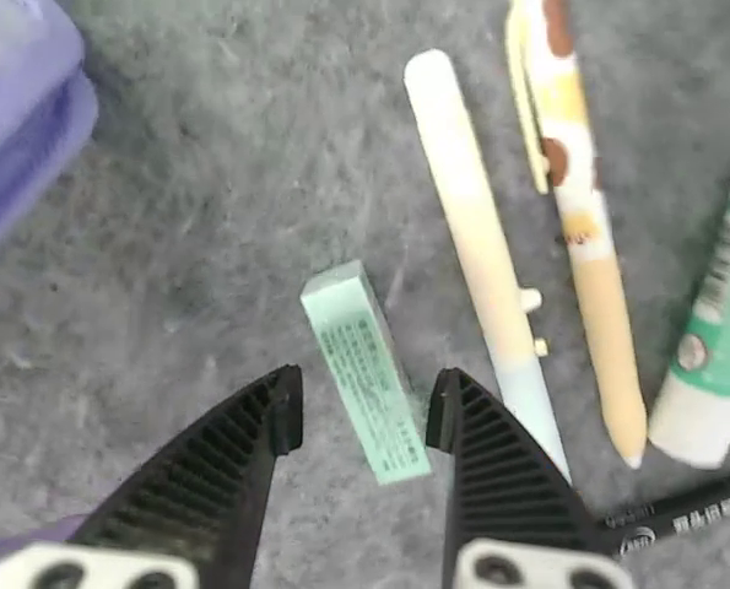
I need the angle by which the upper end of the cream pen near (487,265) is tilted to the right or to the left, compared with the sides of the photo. 17 degrees left.
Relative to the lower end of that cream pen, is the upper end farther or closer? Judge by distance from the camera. Closer.
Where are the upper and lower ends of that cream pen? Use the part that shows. (423,52) and (553,482)
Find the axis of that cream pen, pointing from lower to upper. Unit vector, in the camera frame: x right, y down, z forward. x=-0.33, y=-0.91, z=-0.26
